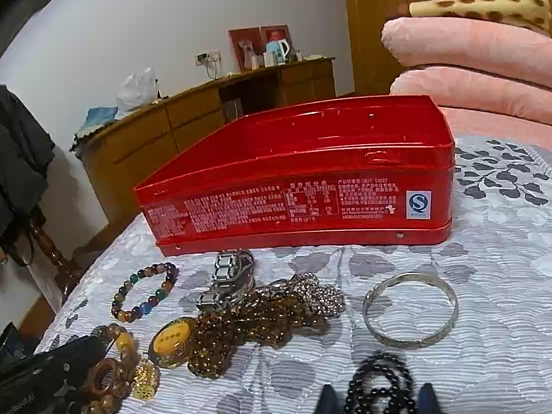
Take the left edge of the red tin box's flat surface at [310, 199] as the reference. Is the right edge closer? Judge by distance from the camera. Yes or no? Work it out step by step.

Normal (right, down, forward): (-0.33, 0.48, -0.82)
Result: yes

